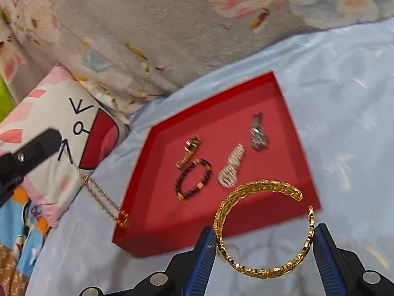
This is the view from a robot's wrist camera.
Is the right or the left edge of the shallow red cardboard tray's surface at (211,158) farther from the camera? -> left
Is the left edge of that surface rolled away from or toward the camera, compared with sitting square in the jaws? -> away
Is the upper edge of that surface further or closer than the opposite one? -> further
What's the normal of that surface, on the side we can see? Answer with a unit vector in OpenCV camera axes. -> x=-0.53, y=-0.68, z=-0.51
